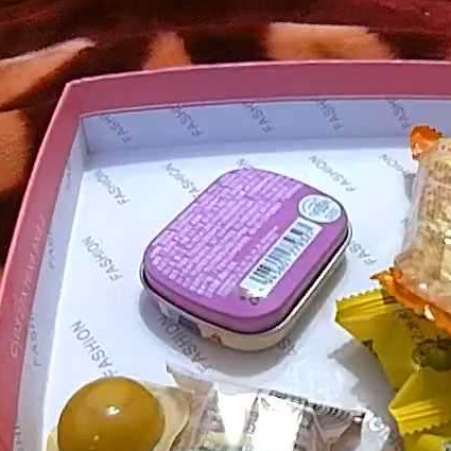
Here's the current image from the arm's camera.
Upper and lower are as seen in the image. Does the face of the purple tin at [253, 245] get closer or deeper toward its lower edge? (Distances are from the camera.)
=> closer
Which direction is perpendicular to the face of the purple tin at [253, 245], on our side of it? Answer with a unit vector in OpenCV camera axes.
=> [-0.05, -0.72, -0.69]
